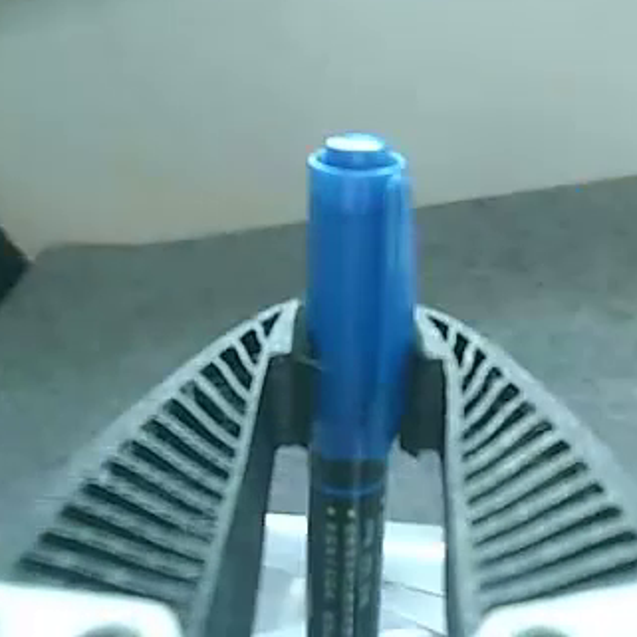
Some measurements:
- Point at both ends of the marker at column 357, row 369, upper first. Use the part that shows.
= column 372, row 134 and column 340, row 636
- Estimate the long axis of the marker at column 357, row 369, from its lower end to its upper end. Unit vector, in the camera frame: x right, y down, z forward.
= [0.04, -0.92, -0.39]
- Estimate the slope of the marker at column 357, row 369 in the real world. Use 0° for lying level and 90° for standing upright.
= 54°.
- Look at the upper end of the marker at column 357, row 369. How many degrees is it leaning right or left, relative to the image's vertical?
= 4° right.
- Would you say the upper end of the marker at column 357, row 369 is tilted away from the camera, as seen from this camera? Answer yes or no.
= No.
